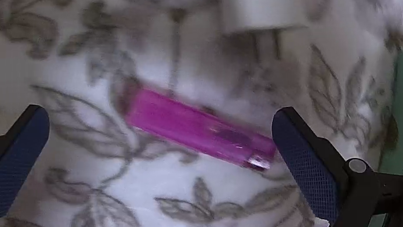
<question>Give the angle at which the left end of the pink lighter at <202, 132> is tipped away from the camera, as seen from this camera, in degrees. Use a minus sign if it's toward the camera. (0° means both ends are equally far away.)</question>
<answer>-16</answer>
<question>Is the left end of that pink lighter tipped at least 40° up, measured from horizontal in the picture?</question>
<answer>nope</answer>
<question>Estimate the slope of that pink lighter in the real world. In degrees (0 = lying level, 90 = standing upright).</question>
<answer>2°</answer>
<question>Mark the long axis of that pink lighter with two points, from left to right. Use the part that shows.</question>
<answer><132, 102> and <273, 158></answer>
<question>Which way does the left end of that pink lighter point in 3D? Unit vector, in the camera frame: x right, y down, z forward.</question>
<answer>x=-0.89, y=-0.39, z=-0.22</answer>
